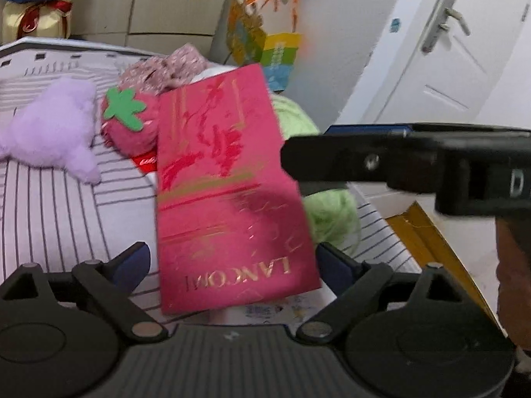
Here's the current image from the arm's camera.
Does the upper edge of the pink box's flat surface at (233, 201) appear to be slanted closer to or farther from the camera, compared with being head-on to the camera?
Farther from the camera.
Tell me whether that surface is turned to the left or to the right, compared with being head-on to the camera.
To the left.
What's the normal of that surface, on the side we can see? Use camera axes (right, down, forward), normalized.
x=-0.19, y=-0.41, z=-0.89
